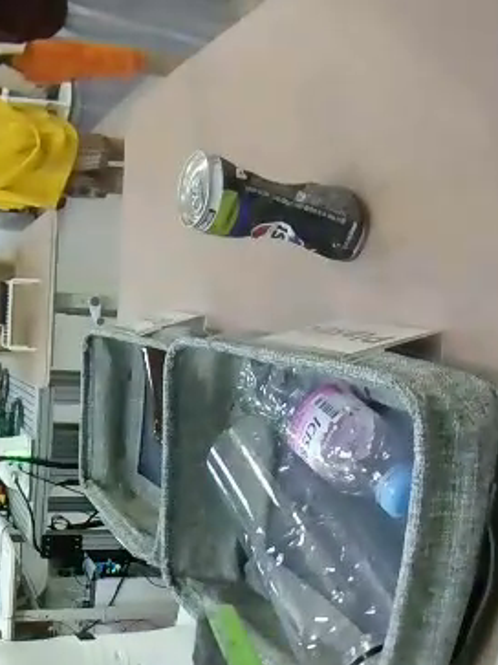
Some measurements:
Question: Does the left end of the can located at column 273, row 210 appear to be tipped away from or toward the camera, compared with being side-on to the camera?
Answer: toward the camera

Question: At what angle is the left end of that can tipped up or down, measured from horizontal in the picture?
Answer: up by 12 degrees

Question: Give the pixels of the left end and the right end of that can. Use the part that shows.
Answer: column 177, row 193 and column 367, row 232

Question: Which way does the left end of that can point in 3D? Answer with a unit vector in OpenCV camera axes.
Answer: (-0.90, -0.11, -0.42)

